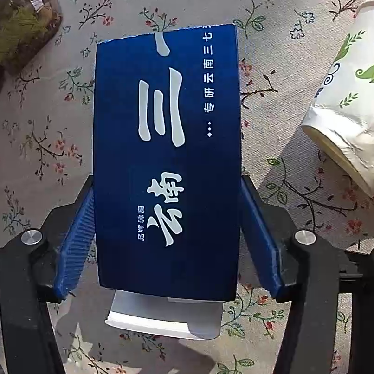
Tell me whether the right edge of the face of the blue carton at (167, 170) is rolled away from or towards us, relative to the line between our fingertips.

towards

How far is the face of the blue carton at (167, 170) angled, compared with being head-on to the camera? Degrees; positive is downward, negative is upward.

4

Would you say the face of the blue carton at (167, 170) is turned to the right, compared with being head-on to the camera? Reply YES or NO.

NO

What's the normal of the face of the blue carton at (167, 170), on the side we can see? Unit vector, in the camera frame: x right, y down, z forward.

x=-0.16, y=0.12, z=-0.98

